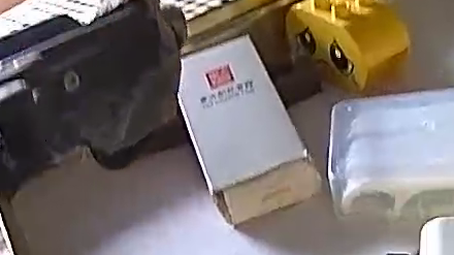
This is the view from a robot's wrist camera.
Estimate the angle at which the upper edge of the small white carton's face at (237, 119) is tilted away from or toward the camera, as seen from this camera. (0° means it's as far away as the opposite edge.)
42° away
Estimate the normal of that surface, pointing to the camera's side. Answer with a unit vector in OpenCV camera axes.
[-0.18, -0.65, -0.74]
